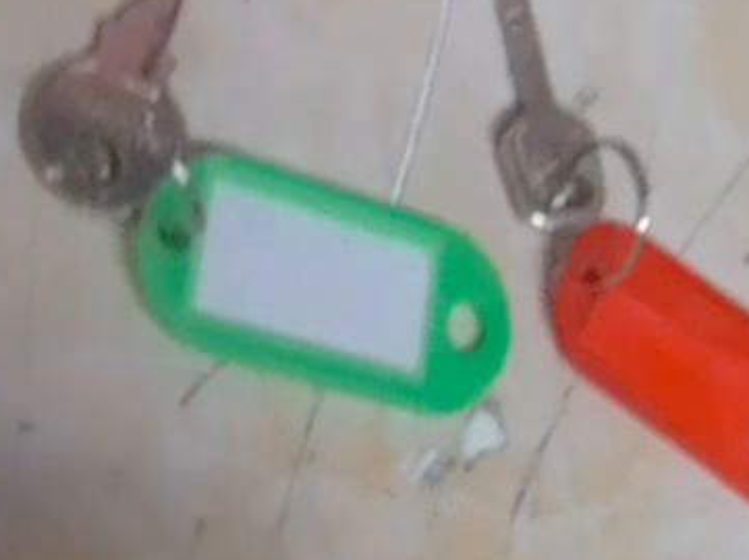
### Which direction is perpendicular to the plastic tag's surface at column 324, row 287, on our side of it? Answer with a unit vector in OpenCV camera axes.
[0.47, -0.19, -0.86]

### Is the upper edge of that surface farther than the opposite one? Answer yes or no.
Yes

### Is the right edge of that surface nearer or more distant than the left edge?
More distant

